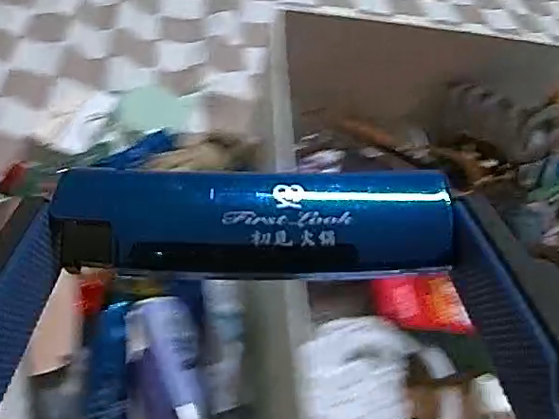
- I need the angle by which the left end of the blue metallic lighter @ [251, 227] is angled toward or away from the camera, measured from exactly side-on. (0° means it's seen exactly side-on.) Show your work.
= Ends: left [49, 217]; right [454, 223]
Axis, right to left (right, down, forward): x=-1.00, y=-0.01, z=0.00
Result: 3° away from the camera
